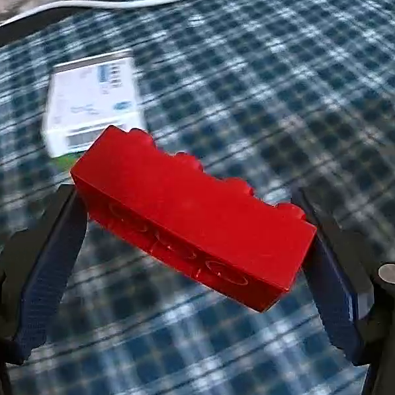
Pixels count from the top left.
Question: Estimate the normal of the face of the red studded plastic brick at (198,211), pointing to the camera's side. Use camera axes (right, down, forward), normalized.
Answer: [0.04, -0.43, -0.90]

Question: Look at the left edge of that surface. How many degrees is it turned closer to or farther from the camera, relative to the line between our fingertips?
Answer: 0 deg

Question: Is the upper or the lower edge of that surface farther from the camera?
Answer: Upper

